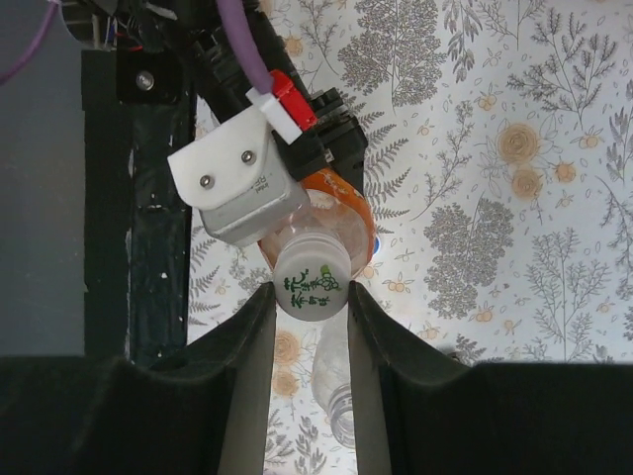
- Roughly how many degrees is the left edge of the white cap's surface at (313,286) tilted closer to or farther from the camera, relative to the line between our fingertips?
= Closer by 2°
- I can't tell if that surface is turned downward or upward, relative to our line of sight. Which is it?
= Down
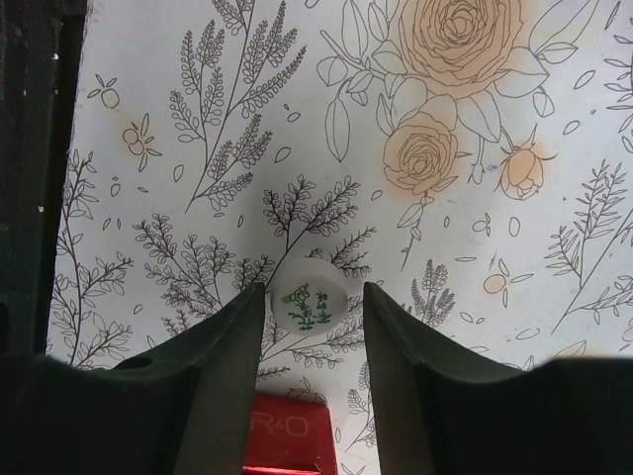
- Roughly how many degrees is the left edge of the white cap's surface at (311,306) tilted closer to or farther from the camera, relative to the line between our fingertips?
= Closer by 4°
